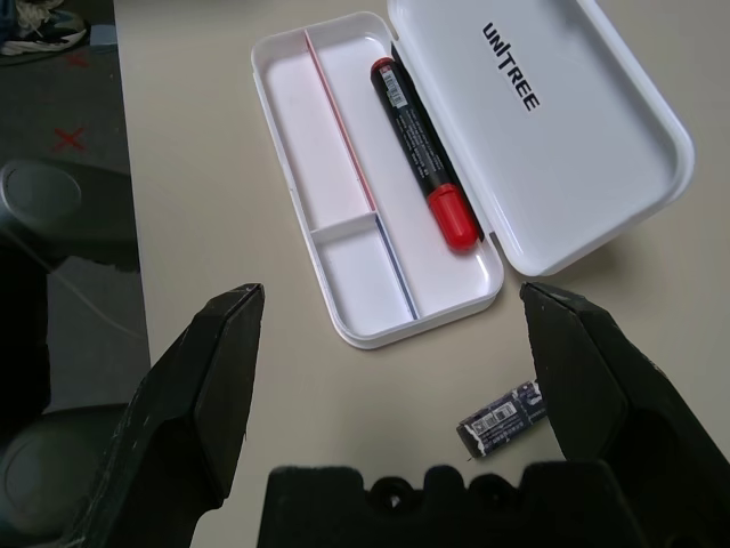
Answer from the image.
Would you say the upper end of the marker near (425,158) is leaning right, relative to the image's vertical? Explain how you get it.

Ends: upper (377,61); lower (470,250)
Result: no

